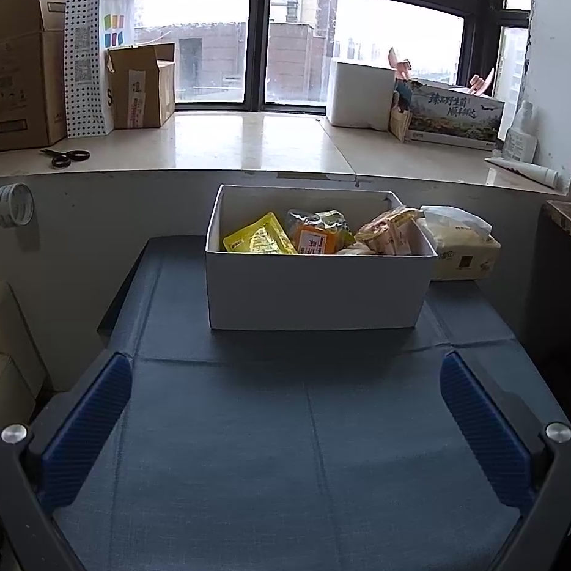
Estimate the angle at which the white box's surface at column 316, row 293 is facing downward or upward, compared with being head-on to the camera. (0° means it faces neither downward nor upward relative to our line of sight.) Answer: downward by 39°
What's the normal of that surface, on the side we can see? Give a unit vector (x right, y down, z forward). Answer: [0.07, 0.61, -0.79]
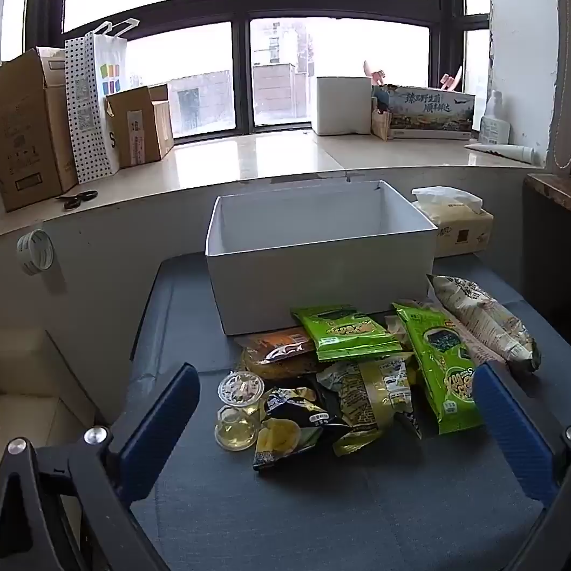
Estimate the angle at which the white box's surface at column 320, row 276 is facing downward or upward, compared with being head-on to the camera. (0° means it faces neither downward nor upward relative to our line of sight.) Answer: downward by 34°
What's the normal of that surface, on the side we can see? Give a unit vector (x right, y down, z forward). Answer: [0.12, 0.57, -0.81]
